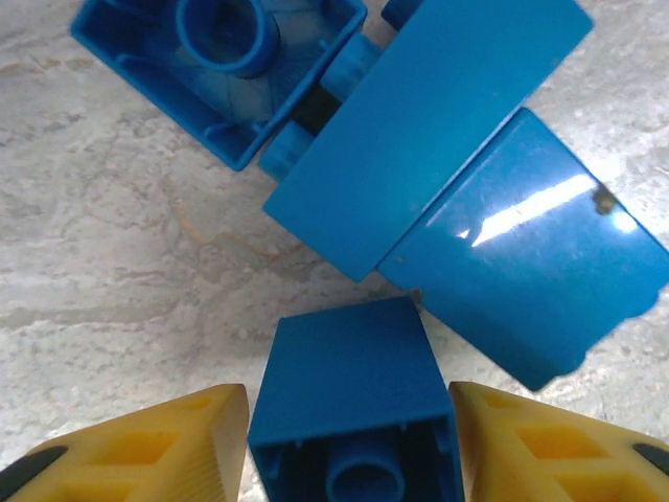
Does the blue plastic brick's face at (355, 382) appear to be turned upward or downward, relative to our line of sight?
up

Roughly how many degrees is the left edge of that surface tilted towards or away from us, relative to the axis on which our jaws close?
away by 10 degrees

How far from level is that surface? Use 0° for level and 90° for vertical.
89 degrees

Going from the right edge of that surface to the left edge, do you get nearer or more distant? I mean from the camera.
more distant

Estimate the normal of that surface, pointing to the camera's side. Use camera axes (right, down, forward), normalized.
[-0.18, -0.93, -0.31]

